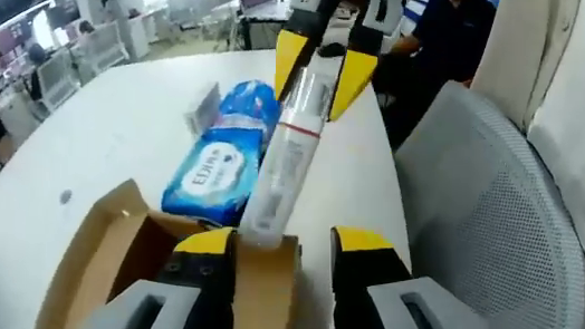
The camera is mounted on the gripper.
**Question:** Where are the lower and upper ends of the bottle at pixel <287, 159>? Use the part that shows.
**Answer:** <254, 245> and <319, 72>

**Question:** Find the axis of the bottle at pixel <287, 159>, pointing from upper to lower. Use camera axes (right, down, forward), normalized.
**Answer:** x=-0.35, y=0.94, z=0.02

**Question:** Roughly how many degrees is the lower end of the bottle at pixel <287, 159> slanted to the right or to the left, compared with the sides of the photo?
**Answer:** to the left by 21°

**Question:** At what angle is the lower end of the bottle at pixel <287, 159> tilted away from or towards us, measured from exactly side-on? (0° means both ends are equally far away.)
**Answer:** away from us by 1°

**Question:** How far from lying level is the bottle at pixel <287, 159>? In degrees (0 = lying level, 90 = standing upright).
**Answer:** 39°

